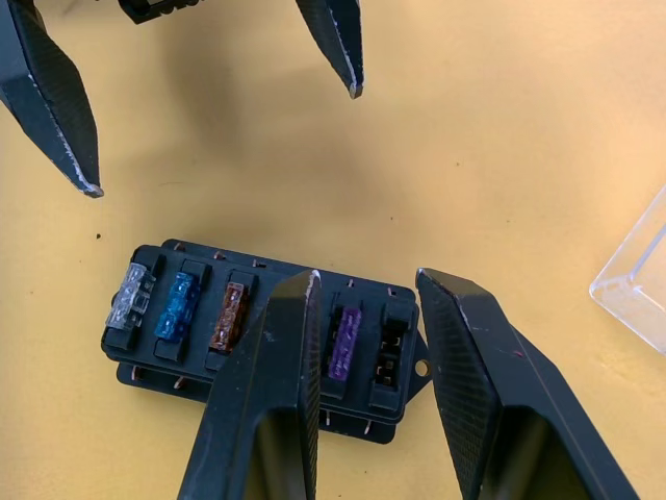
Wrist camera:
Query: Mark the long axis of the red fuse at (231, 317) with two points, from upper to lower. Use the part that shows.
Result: (239, 283) and (222, 351)
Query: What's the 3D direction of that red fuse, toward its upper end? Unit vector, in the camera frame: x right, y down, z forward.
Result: [0.16, -0.92, 0.35]
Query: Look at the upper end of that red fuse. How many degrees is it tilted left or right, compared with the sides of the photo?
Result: 14 degrees right
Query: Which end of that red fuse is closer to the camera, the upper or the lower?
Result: lower
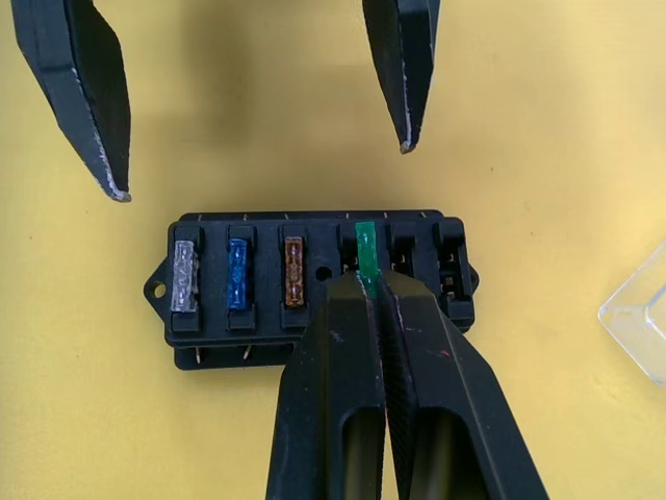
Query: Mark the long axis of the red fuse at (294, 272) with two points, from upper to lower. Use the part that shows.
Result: (294, 236) and (294, 307)
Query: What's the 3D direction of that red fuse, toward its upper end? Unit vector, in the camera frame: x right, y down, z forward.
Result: [-0.02, -0.98, 0.20]
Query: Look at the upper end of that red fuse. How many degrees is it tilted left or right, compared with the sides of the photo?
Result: 0 degrees
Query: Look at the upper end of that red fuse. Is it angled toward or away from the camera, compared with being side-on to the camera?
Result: away
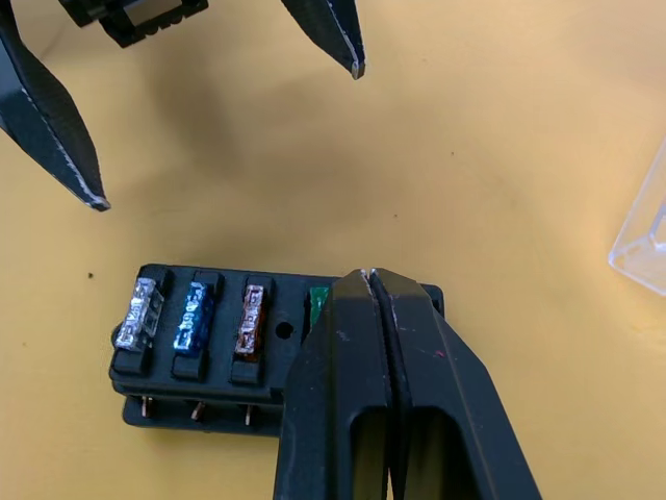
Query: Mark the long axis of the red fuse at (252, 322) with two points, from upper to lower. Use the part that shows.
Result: (258, 285) and (245, 359)
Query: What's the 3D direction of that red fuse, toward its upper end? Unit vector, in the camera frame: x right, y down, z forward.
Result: [0.07, -0.88, 0.47]
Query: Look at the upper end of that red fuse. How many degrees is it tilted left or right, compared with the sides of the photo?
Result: 10 degrees right
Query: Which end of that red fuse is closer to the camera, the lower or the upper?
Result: lower
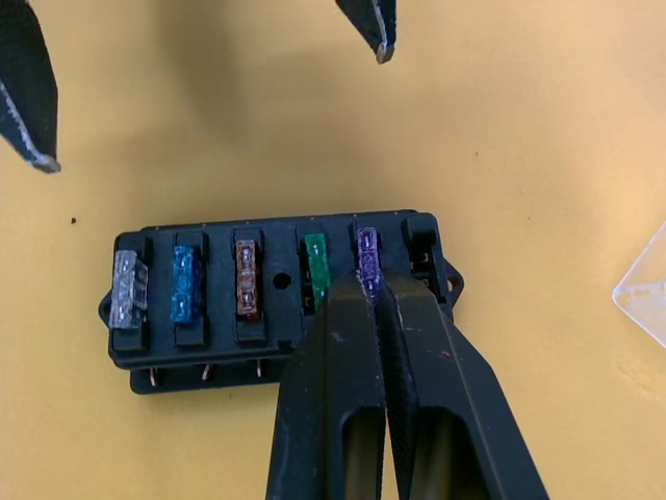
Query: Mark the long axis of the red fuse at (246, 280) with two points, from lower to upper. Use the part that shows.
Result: (248, 319) and (245, 240)
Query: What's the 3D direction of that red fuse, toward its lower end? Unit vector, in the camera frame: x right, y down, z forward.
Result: [0.11, 0.93, -0.34]
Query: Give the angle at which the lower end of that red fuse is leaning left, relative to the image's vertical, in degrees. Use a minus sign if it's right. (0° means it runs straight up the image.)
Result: -2
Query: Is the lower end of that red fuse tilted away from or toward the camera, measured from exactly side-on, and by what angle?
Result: 17 degrees toward
